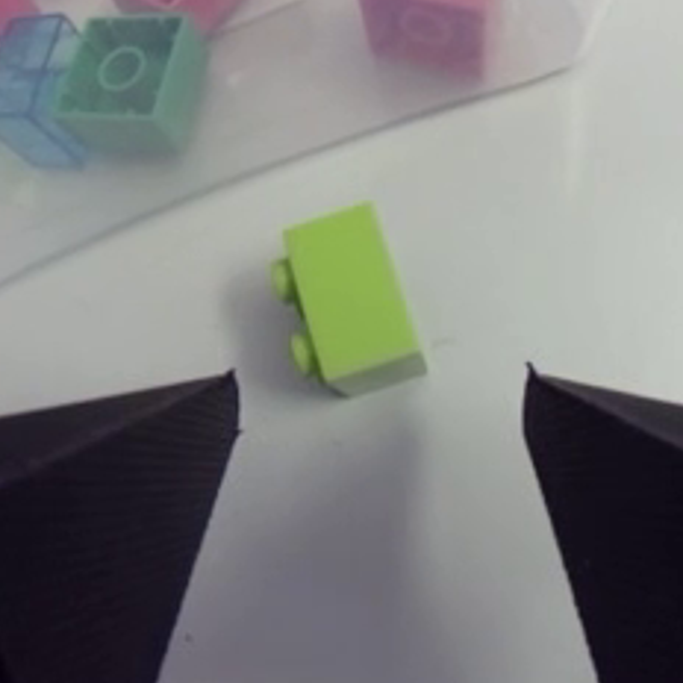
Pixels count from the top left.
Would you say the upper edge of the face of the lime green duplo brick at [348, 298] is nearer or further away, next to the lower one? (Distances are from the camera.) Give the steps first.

Normal (right, down, forward): (-0.13, -0.16, -0.98)
Result: further away

